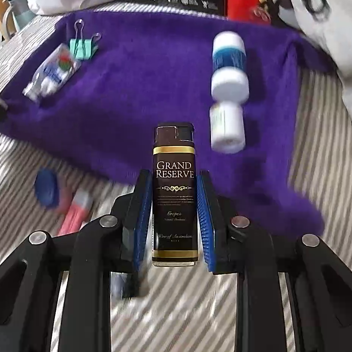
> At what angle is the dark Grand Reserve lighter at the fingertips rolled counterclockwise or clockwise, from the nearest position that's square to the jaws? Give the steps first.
Ends: upper (173, 122); lower (176, 266)
Axis, lower to upper (right, down, forward): (-0.02, -0.98, 0.22)
Fingers: (-0.01, -0.49, 0.87)
Result: 2° counterclockwise
